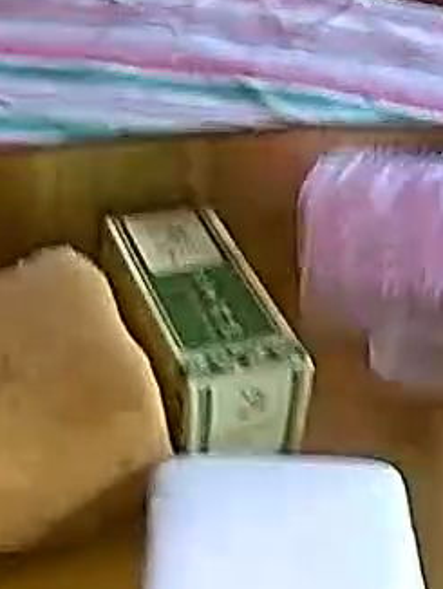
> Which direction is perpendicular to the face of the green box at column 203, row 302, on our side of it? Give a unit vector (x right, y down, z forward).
(0.10, -0.79, -0.61)
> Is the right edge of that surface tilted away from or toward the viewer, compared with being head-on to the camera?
Away
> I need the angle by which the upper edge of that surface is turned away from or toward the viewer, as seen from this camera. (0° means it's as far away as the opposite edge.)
Away by 52 degrees
